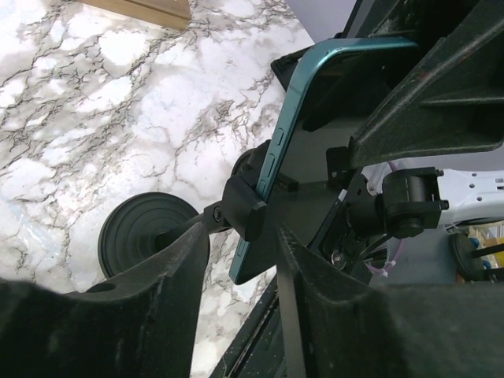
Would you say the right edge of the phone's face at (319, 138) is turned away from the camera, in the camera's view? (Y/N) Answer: Y
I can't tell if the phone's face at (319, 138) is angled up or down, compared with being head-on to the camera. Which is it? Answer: down
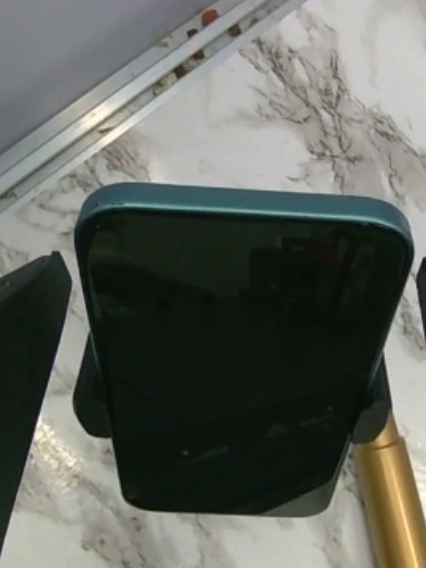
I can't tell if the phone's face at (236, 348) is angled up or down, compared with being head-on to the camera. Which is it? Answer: down
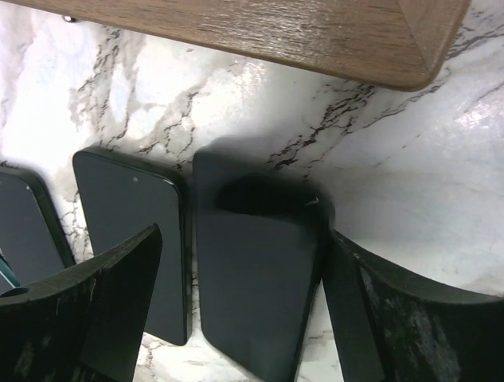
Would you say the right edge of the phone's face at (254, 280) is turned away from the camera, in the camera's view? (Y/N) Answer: N
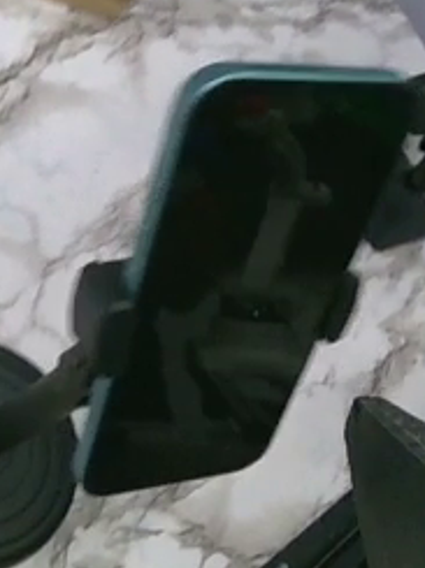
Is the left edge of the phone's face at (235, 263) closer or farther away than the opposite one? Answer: closer
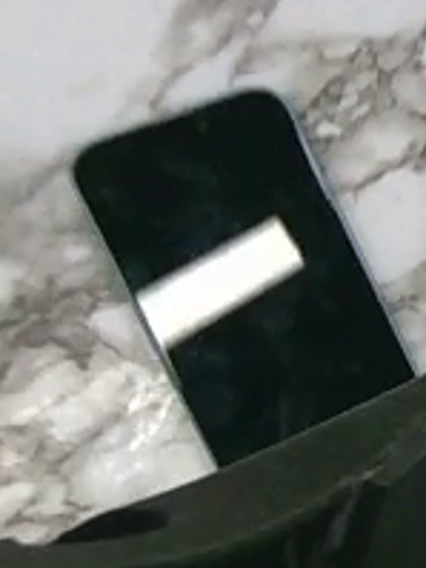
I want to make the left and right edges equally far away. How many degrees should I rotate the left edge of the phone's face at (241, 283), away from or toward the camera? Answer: turn it 4 degrees toward the camera
